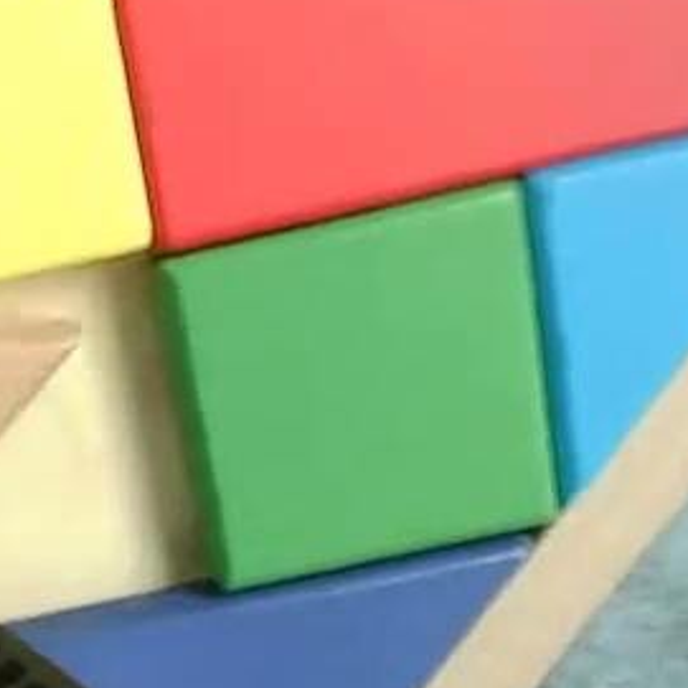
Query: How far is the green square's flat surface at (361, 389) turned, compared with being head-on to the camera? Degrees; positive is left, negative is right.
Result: -20
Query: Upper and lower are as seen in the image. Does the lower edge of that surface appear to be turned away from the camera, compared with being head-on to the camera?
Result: yep
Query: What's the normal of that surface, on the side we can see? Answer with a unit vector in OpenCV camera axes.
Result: (0.32, 0.21, -0.92)
